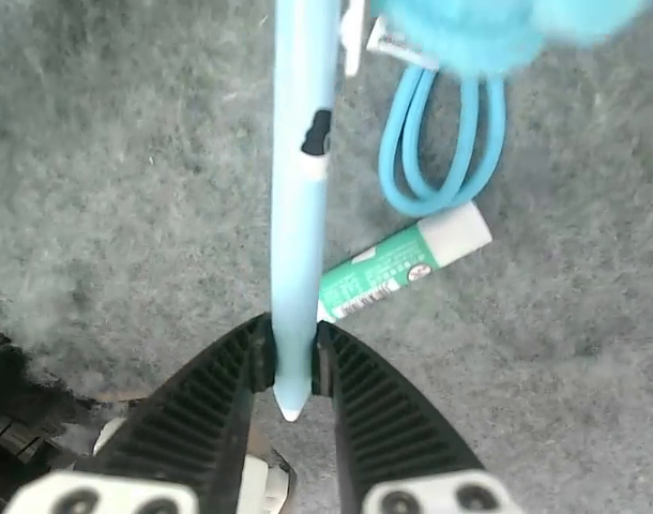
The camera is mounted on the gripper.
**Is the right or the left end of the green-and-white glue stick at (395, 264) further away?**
left

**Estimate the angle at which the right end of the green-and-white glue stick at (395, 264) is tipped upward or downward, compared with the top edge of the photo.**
up by 28°

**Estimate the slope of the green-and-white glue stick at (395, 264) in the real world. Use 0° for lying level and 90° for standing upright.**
0°

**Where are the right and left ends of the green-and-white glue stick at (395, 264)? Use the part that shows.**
(483, 218) and (312, 308)

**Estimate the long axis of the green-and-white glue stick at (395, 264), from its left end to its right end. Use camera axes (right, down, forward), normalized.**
[0.85, -0.47, -0.25]

